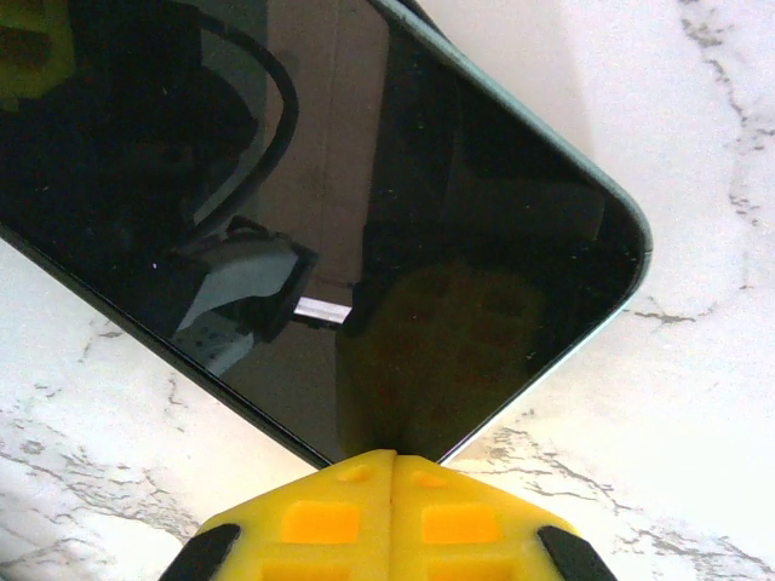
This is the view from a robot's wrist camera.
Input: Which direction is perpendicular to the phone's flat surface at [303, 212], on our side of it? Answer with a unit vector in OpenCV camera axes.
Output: (-0.12, 0.32, -0.94)
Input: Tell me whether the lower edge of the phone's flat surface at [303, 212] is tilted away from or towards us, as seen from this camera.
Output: Away from us.
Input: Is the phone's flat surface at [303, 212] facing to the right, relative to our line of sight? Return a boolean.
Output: False
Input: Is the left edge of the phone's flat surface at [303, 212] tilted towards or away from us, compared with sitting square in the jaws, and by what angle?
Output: 6° away from us.
